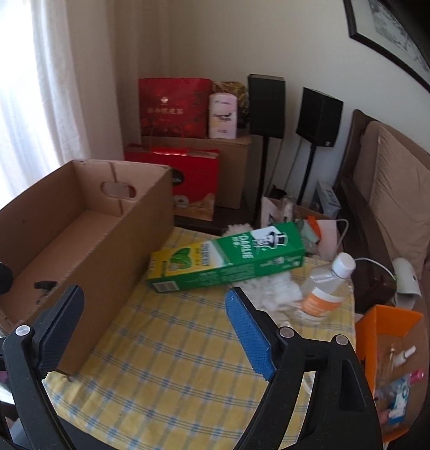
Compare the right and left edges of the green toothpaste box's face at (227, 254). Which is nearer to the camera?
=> the right edge
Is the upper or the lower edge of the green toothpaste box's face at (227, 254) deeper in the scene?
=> the upper edge
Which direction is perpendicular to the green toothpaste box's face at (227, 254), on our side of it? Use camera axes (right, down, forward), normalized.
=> (-0.23, -0.72, -0.65)
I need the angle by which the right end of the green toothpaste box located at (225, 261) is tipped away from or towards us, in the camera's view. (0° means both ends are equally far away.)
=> towards us by 5 degrees
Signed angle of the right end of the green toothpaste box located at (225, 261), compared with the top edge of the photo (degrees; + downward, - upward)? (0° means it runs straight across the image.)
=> -13
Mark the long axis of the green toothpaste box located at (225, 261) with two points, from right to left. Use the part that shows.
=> (303, 241) and (147, 276)
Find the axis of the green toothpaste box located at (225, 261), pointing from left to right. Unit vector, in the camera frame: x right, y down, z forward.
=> (0.97, -0.24, -0.09)
